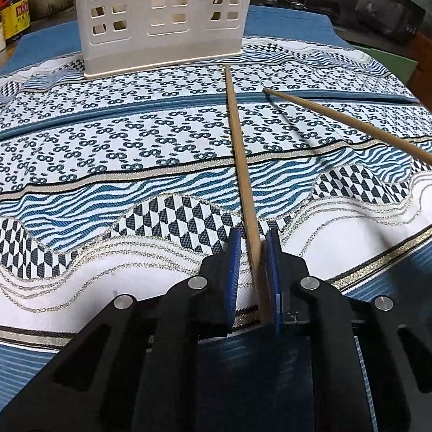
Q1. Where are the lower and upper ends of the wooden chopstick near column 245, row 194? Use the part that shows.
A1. column 267, row 322 and column 226, row 65

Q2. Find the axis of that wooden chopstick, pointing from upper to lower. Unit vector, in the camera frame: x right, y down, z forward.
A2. (0.07, 0.88, -0.46)

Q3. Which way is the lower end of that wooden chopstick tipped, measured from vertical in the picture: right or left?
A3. right

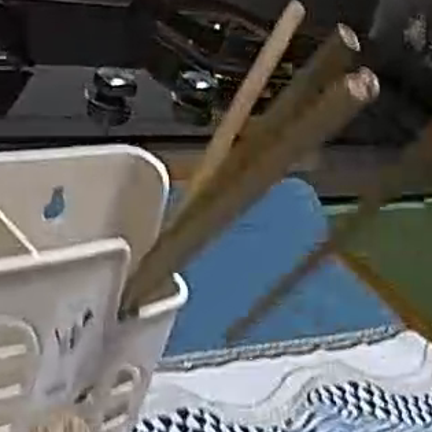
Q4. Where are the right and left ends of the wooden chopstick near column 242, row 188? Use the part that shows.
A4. column 370, row 70 and column 113, row 305

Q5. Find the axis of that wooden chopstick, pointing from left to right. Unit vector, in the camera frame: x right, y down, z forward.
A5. (0.57, -0.51, -0.64)

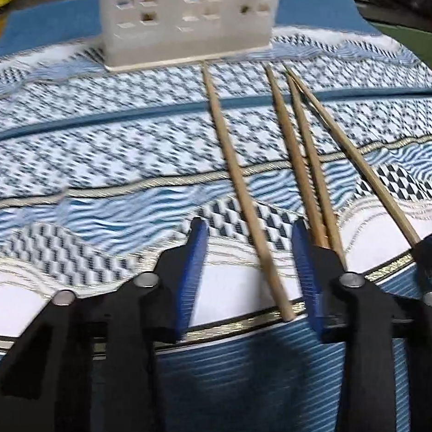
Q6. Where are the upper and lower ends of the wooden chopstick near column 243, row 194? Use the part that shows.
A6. column 201, row 65 and column 287, row 321

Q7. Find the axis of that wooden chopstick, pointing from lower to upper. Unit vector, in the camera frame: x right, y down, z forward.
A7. (-0.23, -0.87, 0.44)

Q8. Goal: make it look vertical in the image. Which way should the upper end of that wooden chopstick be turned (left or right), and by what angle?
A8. turn it 19° right

